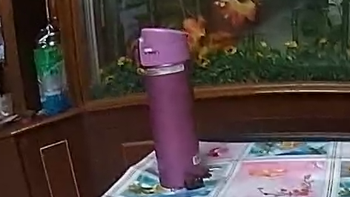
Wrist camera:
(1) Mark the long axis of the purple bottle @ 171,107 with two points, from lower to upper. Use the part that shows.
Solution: 184,190 and 161,24
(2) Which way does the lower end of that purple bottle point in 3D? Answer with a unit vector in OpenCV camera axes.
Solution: (0.15, 0.97, 0.17)
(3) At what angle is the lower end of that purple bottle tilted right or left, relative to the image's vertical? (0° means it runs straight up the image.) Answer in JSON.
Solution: {"direction": "right", "degrees": 8}
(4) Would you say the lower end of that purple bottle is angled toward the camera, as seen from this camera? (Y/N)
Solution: N
